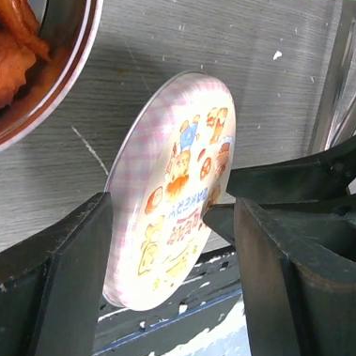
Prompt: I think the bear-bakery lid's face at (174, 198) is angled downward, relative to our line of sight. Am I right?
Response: Yes.

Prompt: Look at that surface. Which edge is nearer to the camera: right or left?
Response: Left.

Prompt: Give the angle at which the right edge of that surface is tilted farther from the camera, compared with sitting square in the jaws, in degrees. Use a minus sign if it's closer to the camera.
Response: 60

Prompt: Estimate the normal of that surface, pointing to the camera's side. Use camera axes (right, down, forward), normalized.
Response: x=0.86, y=0.32, z=-0.39

